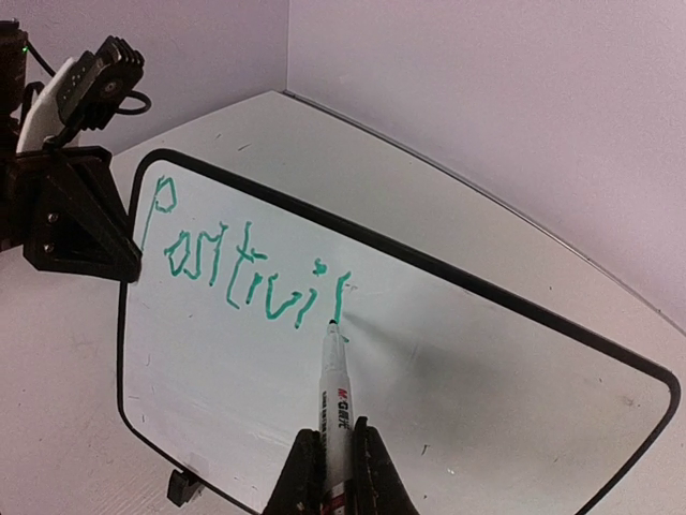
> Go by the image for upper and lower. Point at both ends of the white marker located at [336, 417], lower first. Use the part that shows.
[339, 514] and [333, 320]
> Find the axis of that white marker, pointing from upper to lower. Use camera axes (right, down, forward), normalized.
x=0.04, y=0.31, z=-0.95
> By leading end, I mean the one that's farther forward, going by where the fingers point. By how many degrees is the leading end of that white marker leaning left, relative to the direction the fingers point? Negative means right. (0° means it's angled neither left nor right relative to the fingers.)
1
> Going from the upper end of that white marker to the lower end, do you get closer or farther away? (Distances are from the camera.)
closer
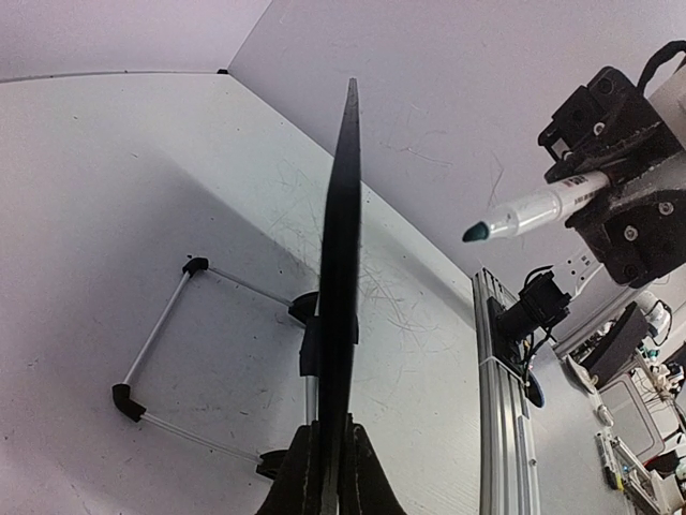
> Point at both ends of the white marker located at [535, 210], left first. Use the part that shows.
[463, 240] and [608, 178]
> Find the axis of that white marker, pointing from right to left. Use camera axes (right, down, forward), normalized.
x=-0.86, y=0.29, z=-0.42
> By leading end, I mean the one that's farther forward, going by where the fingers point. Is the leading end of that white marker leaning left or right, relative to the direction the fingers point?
right
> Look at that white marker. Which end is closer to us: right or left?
the left end
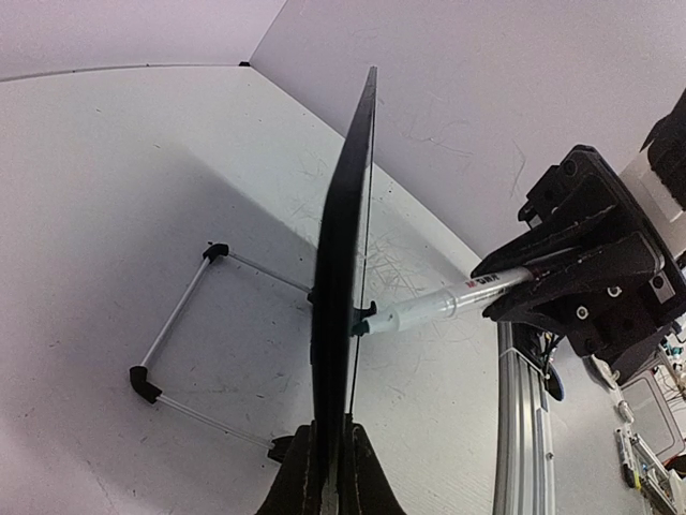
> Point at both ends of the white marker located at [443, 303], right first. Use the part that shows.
[532, 272] and [352, 331]
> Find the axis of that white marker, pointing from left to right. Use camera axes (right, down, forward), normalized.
x=0.93, y=-0.20, z=0.31
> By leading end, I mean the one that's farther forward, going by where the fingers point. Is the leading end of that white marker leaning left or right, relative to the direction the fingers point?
right
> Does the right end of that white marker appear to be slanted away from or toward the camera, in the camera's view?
away from the camera
